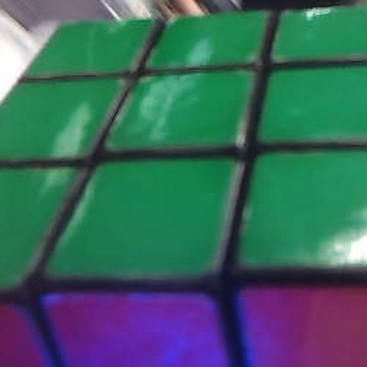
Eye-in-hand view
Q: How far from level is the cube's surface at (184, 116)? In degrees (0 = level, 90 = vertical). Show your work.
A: Normal (right, down, forward): (-0.21, -0.75, -0.63)
Up: (0.63, -0.65, -0.42)
Result: 52°
